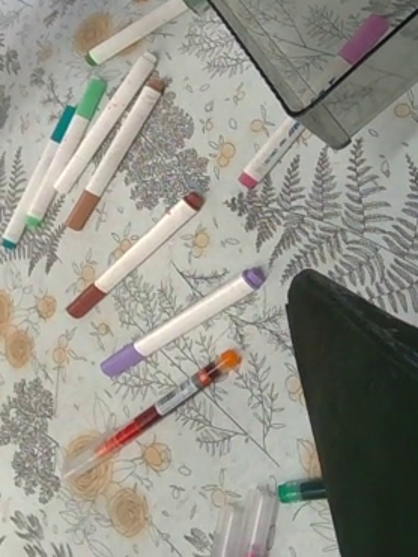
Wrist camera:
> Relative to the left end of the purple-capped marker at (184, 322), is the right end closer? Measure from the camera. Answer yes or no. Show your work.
Ends: right (265, 272); left (103, 372)
Axis, left to right (right, down, forward): x=0.78, y=-0.50, z=-0.38
Result: yes
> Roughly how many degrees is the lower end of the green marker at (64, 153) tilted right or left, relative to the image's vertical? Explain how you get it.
Ends: lower (29, 227); upper (100, 79)
Result: 26 degrees left
